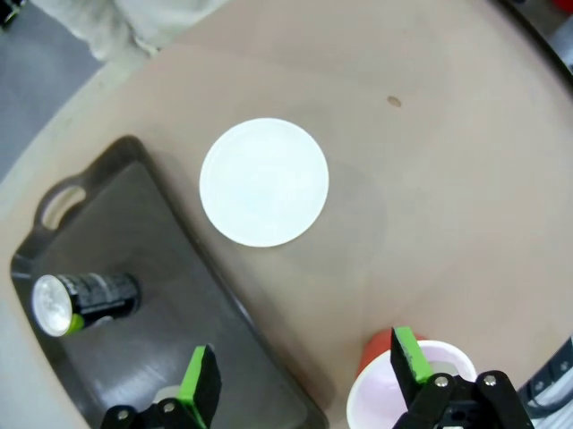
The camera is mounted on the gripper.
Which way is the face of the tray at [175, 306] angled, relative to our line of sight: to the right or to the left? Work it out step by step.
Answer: Normal (right, down, forward): [-0.11, -0.10, -0.99]
Result: to the left
